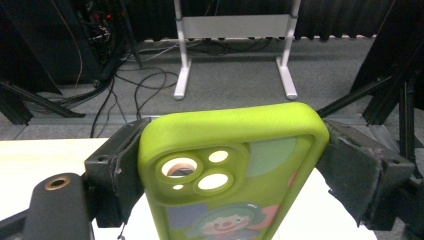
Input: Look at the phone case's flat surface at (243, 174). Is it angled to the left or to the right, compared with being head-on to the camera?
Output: to the right
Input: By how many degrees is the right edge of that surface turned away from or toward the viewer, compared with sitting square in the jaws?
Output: away from the viewer by 10°
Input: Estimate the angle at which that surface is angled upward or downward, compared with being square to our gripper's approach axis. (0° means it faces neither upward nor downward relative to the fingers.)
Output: downward by 21°
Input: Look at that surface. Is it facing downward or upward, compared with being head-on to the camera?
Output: downward
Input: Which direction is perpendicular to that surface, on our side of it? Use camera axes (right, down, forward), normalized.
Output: x=0.18, y=0.62, z=-0.77
